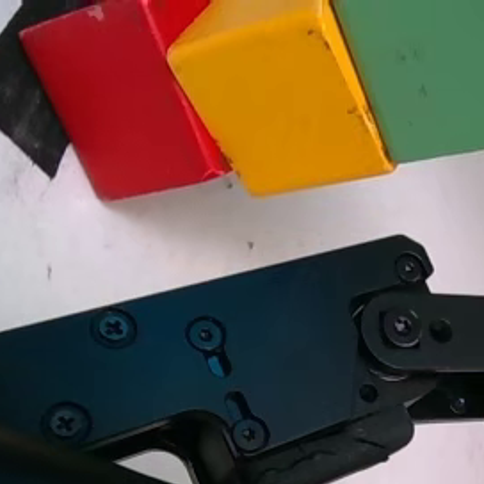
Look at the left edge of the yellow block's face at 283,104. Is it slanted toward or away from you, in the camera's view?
away from me

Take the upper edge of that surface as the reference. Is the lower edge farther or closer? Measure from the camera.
farther

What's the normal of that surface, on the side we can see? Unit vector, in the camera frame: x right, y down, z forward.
x=-0.42, y=0.64, z=-0.64

